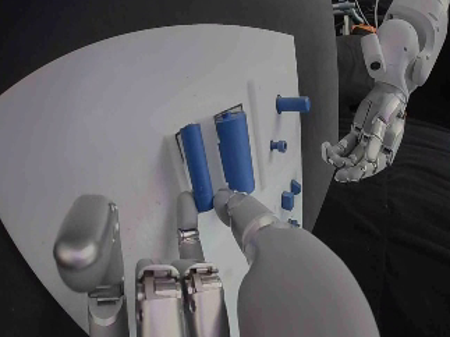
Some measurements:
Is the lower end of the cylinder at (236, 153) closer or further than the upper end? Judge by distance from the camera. further
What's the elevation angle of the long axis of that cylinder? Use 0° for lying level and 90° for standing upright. 1°
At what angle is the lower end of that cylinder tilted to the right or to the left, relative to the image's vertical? right by 10°
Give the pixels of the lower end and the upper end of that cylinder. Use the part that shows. (243, 194) and (229, 112)
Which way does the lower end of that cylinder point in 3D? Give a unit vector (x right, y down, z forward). [0.22, 0.90, 0.37]
